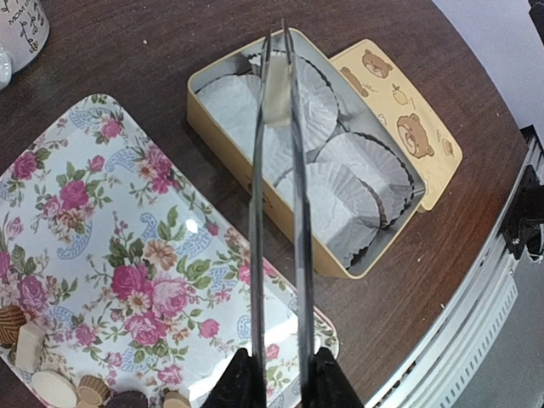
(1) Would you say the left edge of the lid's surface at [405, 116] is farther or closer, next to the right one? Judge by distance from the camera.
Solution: Closer
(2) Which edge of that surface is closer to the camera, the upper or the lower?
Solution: The lower edge
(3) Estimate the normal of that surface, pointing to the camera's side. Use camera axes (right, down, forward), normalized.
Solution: [0.25, -0.16, -0.95]
